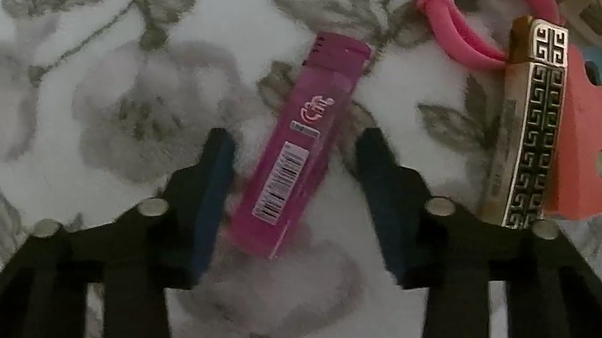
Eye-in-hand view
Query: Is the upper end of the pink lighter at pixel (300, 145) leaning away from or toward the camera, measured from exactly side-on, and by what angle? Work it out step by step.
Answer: Ends: upper (347, 35); lower (249, 252)
Axis, lower to upper (right, down, forward): x=0.40, y=-0.91, z=0.05
Result: Away from the camera by 7°.
